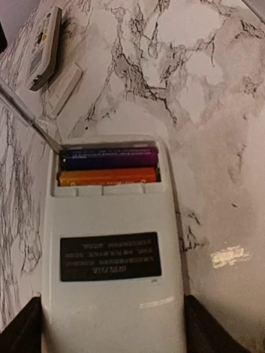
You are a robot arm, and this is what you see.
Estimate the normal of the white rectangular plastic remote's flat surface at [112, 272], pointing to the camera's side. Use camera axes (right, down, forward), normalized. (0.05, -0.49, -0.87)
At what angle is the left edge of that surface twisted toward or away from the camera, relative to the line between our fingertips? 0 deg
